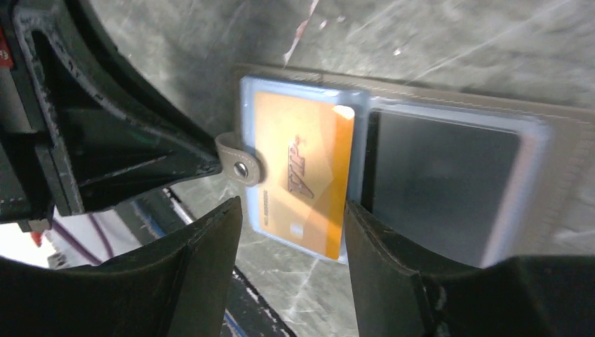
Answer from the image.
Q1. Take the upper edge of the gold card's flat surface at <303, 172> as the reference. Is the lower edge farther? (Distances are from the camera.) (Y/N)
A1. Y

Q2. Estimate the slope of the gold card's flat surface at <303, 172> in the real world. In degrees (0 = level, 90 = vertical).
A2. 4°

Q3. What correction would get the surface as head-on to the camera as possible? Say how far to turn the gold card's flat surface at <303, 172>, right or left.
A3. turn it right by 33°

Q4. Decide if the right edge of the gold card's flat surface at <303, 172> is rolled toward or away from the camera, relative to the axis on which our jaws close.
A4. toward the camera

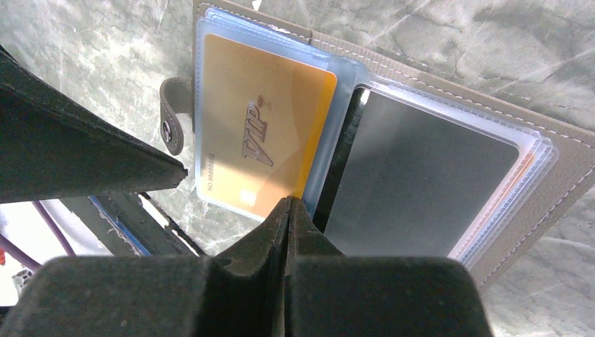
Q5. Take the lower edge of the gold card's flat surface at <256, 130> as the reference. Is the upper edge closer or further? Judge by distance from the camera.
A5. closer

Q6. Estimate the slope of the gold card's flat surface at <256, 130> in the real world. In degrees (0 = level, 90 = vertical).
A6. 15°

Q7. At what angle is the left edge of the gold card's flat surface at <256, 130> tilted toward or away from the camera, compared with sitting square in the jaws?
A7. away from the camera by 16°

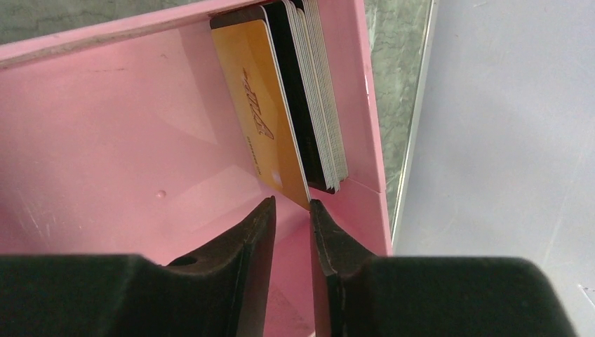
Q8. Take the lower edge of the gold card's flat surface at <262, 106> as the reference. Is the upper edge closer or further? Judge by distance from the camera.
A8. closer

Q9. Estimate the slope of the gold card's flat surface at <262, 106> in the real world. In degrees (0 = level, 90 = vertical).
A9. 89°

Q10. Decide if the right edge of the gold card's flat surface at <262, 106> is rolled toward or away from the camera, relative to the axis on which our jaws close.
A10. toward the camera

